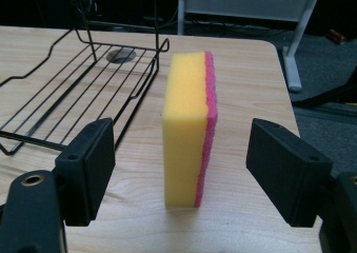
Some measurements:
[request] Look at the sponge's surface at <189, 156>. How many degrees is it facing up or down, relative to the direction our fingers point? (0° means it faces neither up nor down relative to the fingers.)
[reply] down by 29°
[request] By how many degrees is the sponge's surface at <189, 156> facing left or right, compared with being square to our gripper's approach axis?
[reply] left by 4°
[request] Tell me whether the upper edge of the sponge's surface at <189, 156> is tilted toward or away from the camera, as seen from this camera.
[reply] toward the camera
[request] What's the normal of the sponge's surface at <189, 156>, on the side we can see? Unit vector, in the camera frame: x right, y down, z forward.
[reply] x=-0.01, y=0.73, z=-0.68
